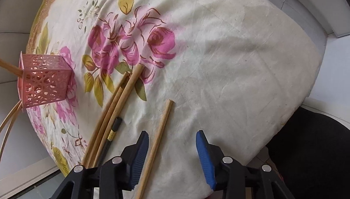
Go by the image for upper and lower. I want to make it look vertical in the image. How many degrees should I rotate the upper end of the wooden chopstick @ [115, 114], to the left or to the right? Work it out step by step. Ends: upper [142, 64]; lower [93, 166]
Result: Turn it left by 26 degrees
